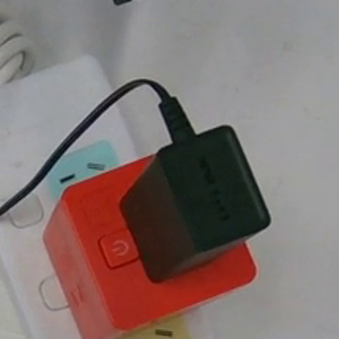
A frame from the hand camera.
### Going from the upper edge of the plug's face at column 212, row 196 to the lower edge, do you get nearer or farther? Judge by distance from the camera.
nearer

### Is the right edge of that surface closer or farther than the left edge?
farther

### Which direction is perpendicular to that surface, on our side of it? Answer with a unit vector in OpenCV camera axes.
x=0.23, y=-0.31, z=-0.92

